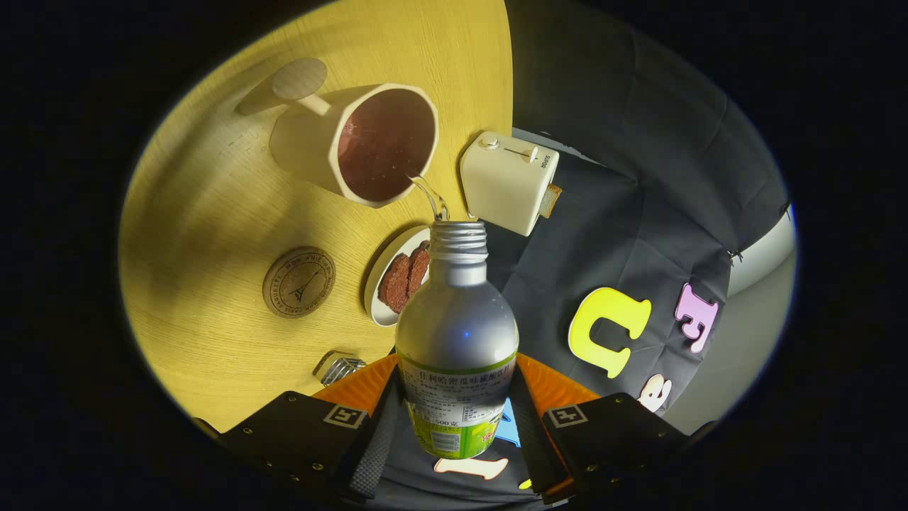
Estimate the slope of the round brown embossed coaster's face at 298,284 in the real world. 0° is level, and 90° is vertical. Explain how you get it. Normal (right, down, forward): x=0.87, y=0.36, z=-0.35
Up: x=0.88, y=0.35, z=-0.33
Result: 1°
